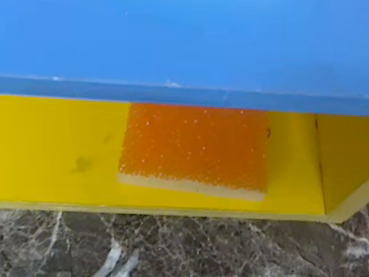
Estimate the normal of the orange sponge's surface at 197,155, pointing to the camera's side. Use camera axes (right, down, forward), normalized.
[0.05, -0.21, -0.98]
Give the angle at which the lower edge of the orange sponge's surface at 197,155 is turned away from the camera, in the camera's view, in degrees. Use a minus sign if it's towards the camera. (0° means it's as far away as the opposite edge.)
-11
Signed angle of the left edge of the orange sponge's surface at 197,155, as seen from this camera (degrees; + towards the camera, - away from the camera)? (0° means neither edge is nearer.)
4
